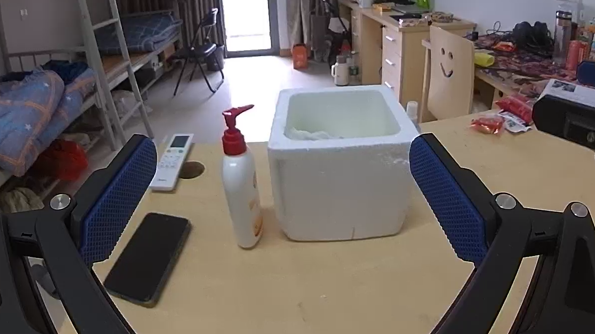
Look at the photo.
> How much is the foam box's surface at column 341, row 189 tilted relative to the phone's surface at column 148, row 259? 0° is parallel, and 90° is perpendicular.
90°.
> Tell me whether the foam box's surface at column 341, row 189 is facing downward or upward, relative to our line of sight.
Downward.
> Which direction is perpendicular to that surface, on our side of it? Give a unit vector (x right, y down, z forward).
x=-0.03, y=0.60, z=-0.80
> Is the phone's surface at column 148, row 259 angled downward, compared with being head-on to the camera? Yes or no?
No.
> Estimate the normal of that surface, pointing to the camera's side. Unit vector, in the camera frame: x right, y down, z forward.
x=-0.02, y=-0.80, z=-0.60
